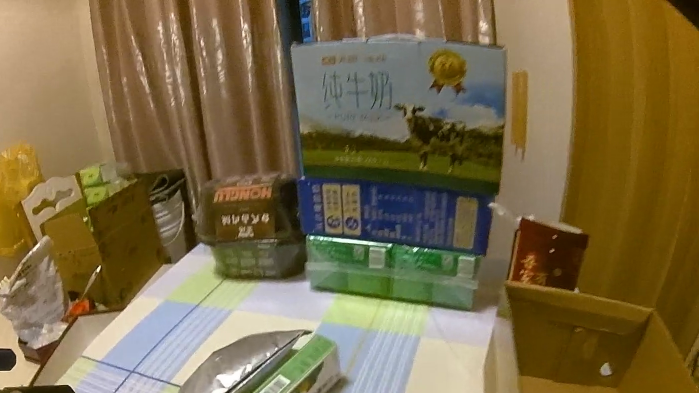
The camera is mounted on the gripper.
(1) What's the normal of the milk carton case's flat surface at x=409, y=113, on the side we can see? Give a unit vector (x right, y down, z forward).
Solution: [-0.28, 0.31, -0.91]
